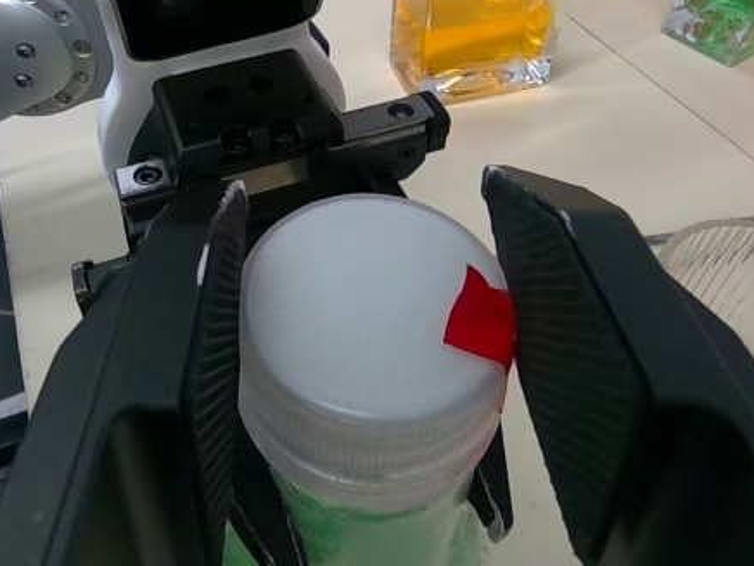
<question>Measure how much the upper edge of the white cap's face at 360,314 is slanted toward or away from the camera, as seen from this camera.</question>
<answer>Away by 32 degrees.</answer>
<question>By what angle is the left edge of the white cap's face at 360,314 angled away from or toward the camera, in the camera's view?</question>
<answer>Toward by 1 degree.</answer>
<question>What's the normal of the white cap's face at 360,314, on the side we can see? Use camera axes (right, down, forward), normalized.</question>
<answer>[0.03, -0.56, -0.83]</answer>
